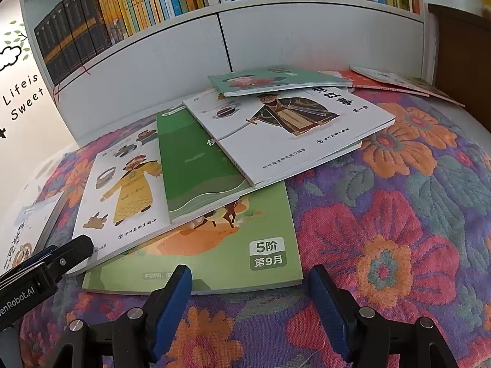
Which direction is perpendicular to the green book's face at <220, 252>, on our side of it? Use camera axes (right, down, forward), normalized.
[-0.22, -0.71, -0.67]
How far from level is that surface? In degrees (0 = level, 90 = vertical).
1°
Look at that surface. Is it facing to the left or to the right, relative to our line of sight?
left
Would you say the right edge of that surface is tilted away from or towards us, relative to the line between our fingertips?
towards
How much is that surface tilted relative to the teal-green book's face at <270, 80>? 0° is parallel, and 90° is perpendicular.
6°
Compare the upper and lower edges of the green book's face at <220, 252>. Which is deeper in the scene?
upper
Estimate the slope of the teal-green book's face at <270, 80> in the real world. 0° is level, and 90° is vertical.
5°
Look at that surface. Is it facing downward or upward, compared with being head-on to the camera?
up
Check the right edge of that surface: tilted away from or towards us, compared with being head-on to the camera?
towards
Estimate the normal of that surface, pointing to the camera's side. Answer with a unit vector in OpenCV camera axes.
[-0.15, -0.77, -0.62]
